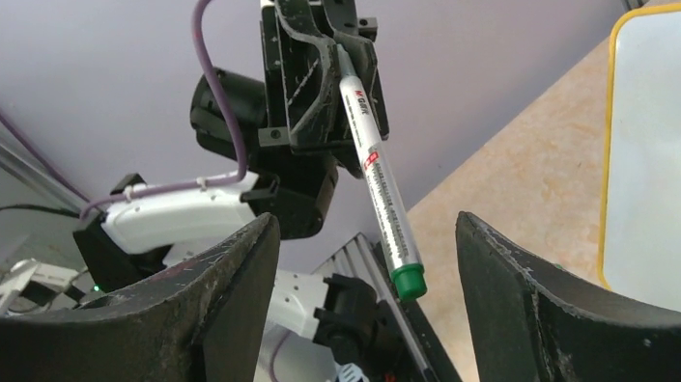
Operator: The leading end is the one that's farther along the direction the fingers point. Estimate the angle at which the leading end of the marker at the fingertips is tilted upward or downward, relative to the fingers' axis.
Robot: 0 deg
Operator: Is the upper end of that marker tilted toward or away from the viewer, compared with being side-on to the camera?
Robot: away
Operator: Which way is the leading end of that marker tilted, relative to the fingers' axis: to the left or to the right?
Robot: left
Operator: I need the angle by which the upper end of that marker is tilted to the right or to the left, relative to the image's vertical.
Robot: 17 deg left
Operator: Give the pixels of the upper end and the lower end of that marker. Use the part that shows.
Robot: (x=338, y=45) and (x=416, y=298)
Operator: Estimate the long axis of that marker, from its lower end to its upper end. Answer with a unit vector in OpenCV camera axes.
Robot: x=-0.18, y=-0.78, z=0.59
